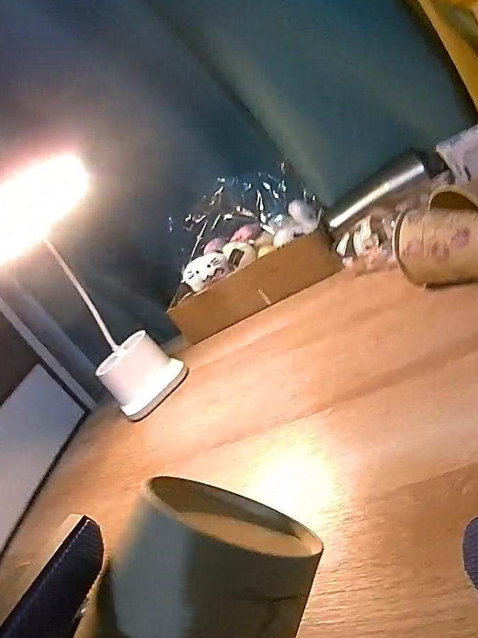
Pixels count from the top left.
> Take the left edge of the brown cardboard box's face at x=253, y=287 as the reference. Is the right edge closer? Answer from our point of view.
Yes.
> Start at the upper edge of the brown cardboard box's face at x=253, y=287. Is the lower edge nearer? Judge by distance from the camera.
No.
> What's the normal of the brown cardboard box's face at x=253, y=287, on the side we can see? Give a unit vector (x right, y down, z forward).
[-0.20, 0.50, -0.84]
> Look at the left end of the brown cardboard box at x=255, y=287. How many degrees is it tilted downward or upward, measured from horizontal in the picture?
28° downward.
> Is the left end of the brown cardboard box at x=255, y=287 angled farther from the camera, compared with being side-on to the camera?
Yes.
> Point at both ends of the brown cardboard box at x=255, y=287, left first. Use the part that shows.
x=177, y=331 and x=333, y=246
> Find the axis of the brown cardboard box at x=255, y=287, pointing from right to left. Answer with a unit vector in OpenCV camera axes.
[-0.80, 0.42, 0.44]
